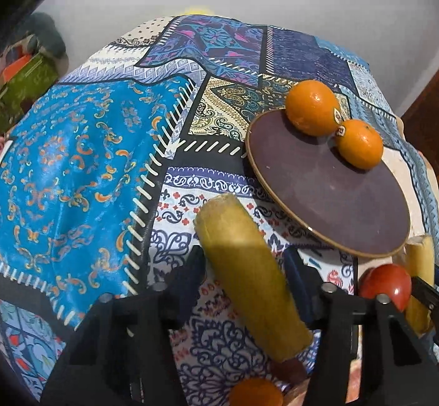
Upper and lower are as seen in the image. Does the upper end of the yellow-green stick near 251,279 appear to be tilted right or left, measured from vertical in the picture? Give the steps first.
Ends: upper 212,198; lower 294,356
Result: left

